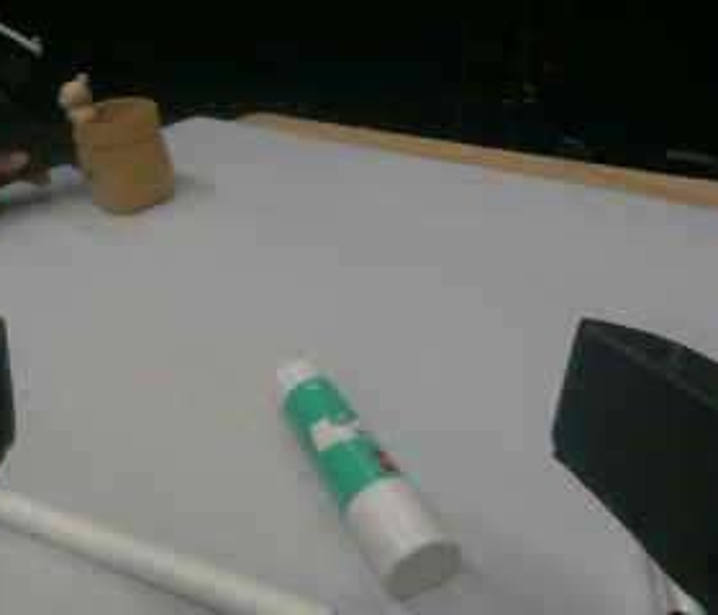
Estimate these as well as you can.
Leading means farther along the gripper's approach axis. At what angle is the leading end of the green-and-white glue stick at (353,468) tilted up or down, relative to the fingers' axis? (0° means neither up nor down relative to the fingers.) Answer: Up by 13°
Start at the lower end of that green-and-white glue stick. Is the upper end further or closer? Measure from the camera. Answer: Further
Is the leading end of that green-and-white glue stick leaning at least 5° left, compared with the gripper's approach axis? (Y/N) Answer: Y
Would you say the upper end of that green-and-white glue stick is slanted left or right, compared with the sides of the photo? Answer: Left
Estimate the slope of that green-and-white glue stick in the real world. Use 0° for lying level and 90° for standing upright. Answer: 0°
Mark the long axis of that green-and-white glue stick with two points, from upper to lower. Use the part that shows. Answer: (285,365) and (433,588)
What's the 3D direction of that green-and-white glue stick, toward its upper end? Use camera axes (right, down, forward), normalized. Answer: (-0.47, -0.49, 0.73)
